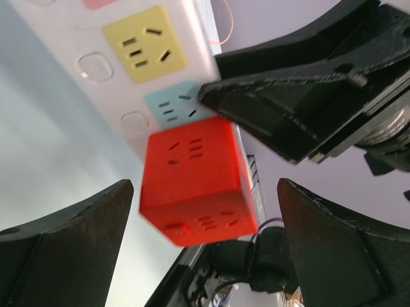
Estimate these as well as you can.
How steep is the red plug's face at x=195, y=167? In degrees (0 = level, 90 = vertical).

81 degrees

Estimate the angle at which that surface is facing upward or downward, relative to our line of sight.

34 degrees upward

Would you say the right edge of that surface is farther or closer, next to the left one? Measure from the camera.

closer

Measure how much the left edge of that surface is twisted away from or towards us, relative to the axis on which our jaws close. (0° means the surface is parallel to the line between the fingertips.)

15 degrees away from us

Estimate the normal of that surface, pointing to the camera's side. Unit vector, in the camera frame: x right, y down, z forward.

(-0.28, -0.58, -0.77)

